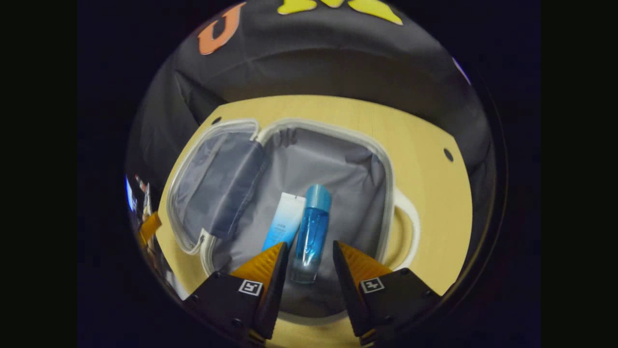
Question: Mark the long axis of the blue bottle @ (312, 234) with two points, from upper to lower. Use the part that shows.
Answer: (320, 184) and (303, 283)

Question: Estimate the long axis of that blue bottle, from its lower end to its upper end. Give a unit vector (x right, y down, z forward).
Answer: [0.15, -0.88, 0.46]

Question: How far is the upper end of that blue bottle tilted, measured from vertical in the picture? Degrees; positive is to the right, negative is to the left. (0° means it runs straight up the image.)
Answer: 10

